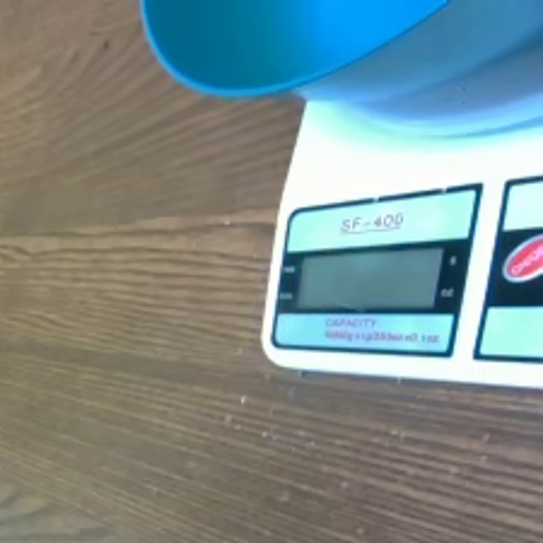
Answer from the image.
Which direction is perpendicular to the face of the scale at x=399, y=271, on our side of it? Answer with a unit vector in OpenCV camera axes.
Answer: [-0.65, -0.14, -0.74]
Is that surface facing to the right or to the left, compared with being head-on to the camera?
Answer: left
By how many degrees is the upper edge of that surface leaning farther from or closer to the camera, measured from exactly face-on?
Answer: farther by 10°
